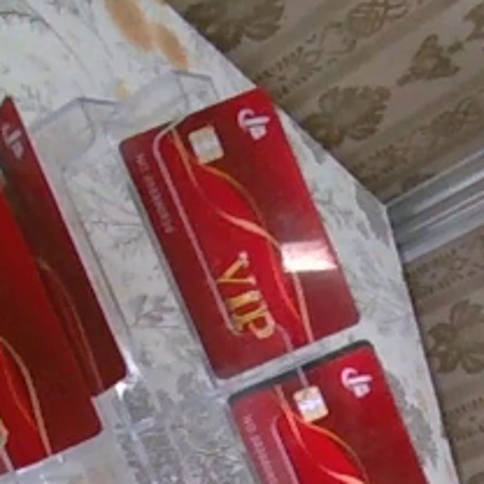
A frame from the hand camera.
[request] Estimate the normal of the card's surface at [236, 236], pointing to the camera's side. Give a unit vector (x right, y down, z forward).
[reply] (0.13, -0.29, -0.95)
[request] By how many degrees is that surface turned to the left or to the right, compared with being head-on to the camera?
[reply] right by 7°
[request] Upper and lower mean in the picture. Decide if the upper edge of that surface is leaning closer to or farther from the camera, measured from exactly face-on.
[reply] farther
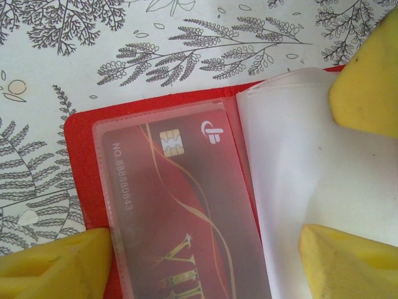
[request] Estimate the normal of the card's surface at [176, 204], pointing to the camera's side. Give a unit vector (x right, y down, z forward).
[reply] (0.11, -0.20, -0.97)
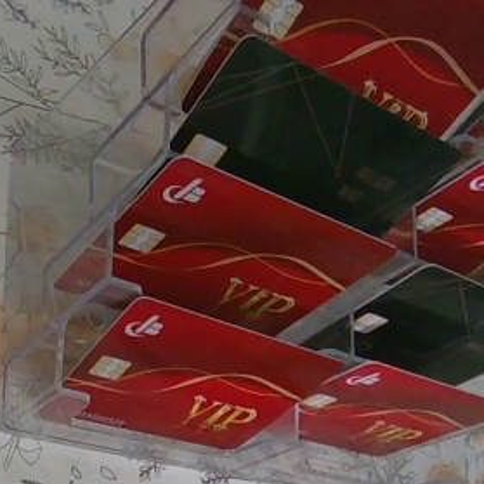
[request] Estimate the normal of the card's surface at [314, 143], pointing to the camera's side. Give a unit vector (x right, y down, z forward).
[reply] (0.40, 0.60, -0.69)
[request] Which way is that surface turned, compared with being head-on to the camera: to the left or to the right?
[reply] right
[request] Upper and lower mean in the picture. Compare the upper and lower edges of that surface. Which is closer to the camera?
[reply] upper
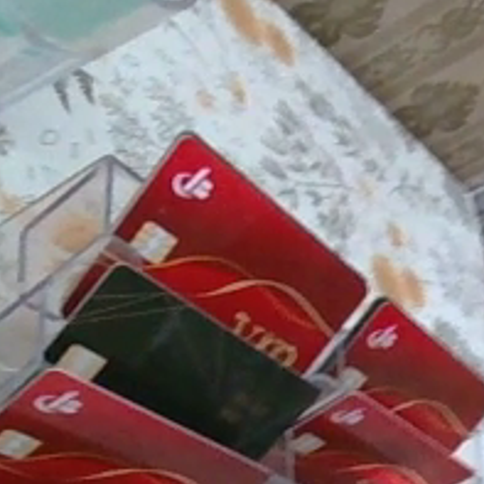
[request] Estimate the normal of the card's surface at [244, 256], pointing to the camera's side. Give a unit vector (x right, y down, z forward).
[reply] (0.49, 0.42, -0.76)
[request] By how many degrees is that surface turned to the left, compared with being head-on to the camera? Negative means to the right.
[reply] -33
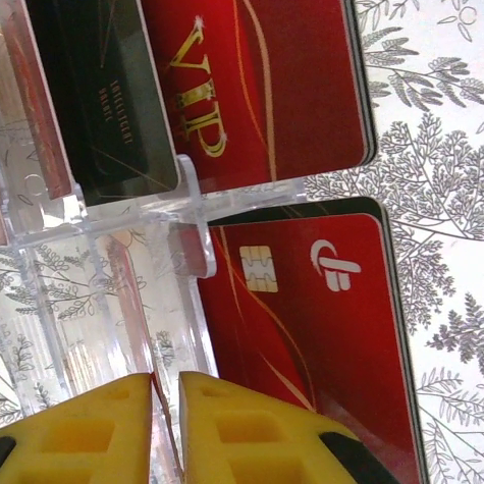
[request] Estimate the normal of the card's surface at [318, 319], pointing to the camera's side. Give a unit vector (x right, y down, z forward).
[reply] (-0.60, 0.28, -0.75)
